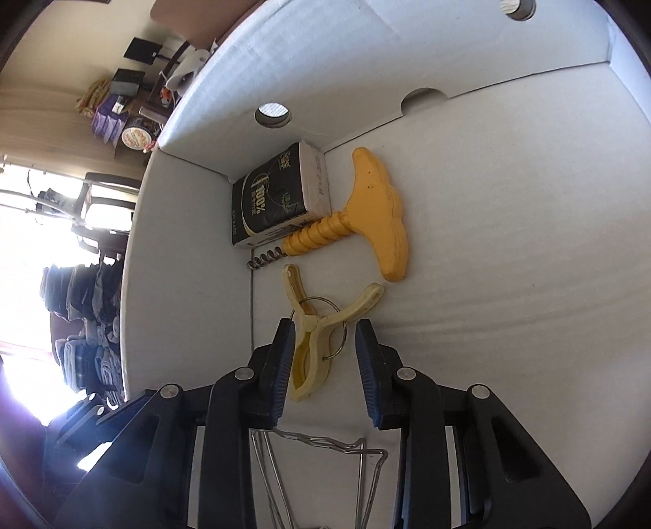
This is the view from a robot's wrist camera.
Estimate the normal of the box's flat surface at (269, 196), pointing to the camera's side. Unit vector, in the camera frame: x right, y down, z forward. [-0.58, -0.04, -0.81]
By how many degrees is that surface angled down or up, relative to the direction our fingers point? Up by 18°
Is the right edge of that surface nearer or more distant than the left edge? Nearer
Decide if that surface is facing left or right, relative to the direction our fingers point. Left
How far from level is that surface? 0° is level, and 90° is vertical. 5°
